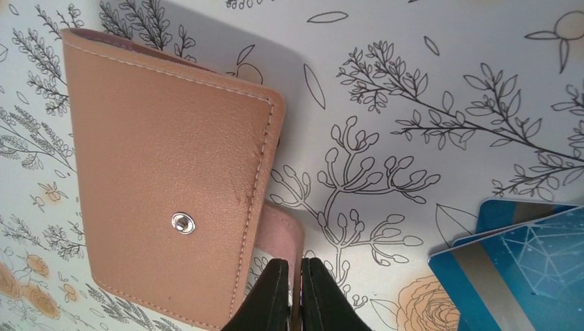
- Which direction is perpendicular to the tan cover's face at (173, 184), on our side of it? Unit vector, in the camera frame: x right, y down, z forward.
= [-0.24, 0.38, -0.89]
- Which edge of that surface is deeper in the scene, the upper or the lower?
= lower
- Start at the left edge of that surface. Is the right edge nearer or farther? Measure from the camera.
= nearer
